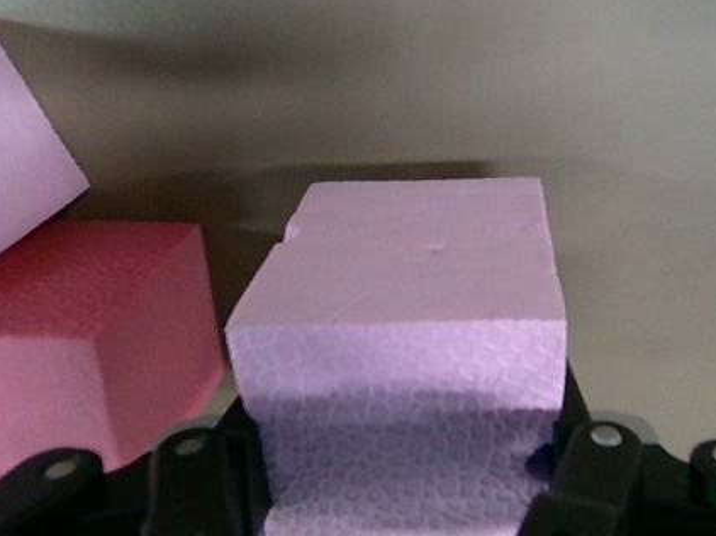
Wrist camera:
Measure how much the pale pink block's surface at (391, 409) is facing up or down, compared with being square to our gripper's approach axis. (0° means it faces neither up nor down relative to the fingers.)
down by 13°
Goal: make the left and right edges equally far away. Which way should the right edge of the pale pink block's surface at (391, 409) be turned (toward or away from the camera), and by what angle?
turn it away from the camera by 7°
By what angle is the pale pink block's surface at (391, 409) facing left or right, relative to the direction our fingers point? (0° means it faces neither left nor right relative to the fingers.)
left by 1°
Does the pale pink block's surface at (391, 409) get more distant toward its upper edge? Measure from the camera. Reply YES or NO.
NO
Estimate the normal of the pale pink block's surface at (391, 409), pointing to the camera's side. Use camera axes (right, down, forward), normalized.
[-0.15, 0.52, -0.84]
